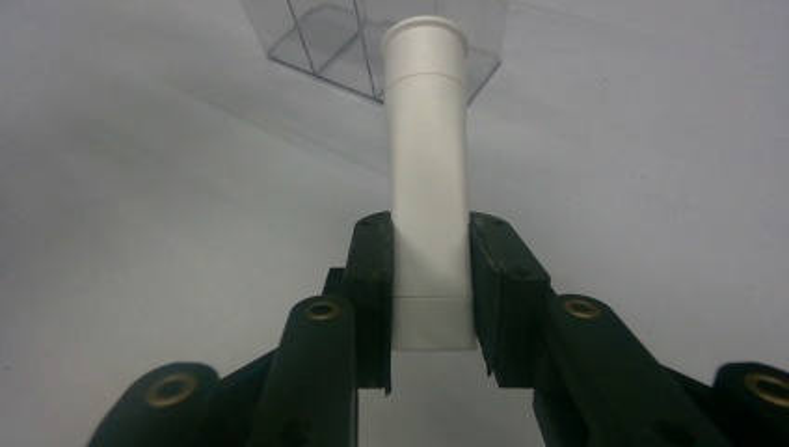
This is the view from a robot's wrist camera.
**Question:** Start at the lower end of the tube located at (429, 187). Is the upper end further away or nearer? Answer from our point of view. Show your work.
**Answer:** Ends: upper (420, 16); lower (437, 349)
Axis, lower to upper (right, down, forward): (-0.04, -0.99, 0.15)
Result: Further away

